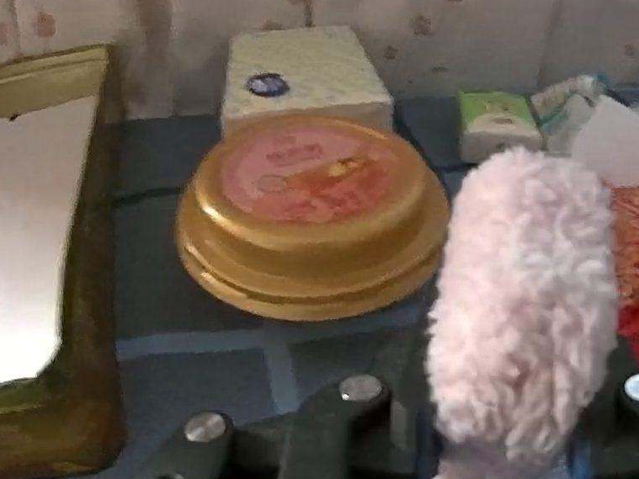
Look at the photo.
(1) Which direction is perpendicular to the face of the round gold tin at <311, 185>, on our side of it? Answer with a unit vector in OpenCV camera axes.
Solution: (-0.04, -0.76, -0.65)
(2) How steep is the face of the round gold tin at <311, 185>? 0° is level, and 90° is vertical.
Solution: 1 degree
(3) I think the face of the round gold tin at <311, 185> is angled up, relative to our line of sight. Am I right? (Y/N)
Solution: Y
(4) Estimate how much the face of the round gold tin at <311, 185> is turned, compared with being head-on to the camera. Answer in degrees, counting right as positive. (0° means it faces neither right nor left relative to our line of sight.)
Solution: -3
